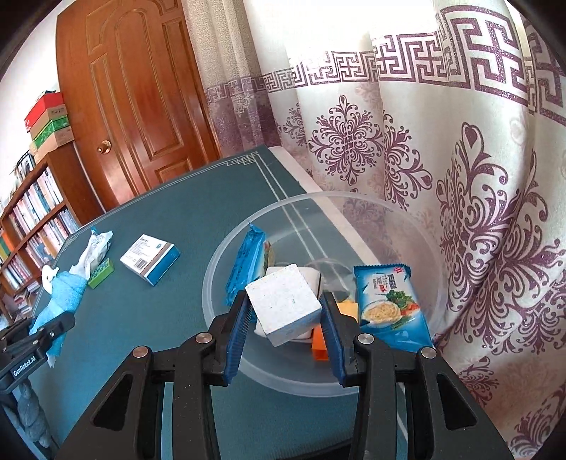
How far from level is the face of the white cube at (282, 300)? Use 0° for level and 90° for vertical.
7°
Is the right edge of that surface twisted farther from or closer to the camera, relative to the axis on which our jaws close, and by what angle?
6° closer
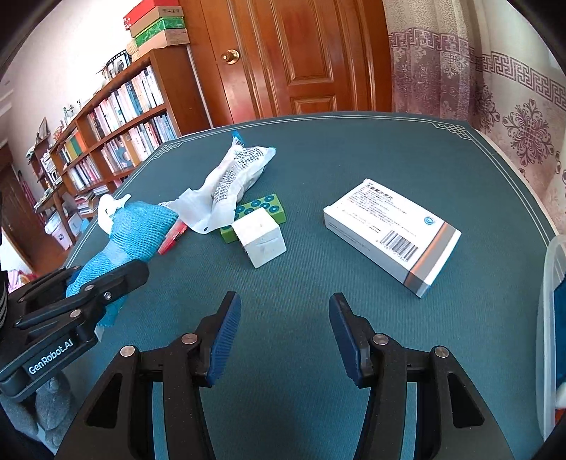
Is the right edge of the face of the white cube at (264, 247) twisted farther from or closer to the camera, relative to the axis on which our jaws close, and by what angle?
28° farther
